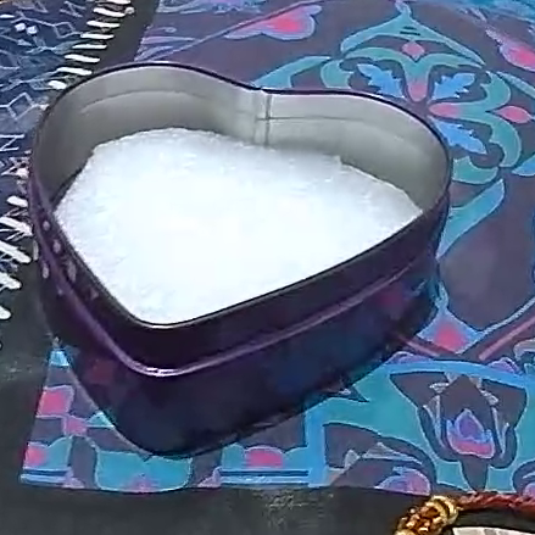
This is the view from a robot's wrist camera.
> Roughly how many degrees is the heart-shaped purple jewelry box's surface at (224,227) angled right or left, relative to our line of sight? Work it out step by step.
Normal (right, down, forward): [0.04, -0.76, -0.64]
Result: 0 degrees.
